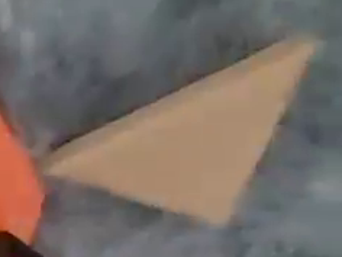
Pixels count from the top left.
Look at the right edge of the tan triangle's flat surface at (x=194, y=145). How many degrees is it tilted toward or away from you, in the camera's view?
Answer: 17 degrees away from me
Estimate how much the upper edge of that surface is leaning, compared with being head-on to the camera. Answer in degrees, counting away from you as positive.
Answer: -27
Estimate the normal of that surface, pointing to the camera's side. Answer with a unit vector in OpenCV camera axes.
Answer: (0.24, 0.42, -0.88)
